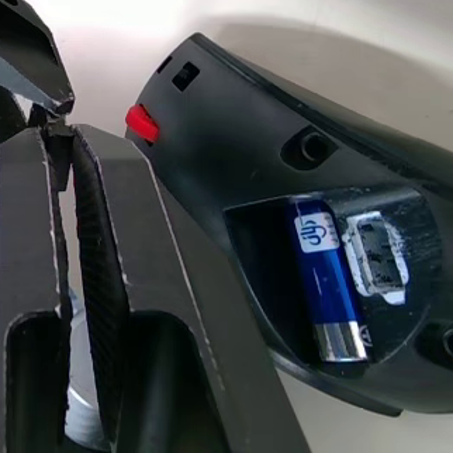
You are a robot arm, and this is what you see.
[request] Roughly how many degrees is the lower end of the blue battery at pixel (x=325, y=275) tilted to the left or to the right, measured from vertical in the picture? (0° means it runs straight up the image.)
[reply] 14° right
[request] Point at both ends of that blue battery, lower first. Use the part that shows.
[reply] (x=347, y=361) and (x=305, y=197)
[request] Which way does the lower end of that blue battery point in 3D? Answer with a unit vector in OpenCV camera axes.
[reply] [0.16, 0.98, -0.12]
